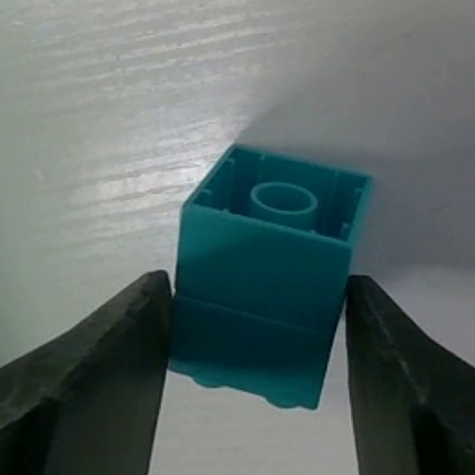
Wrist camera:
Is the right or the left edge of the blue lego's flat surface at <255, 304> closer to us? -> the right edge
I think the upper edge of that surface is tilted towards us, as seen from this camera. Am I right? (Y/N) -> Y
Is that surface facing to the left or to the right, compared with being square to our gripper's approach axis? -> to the left
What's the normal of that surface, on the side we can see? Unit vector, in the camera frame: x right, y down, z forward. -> x=-0.22, y=0.46, z=-0.86
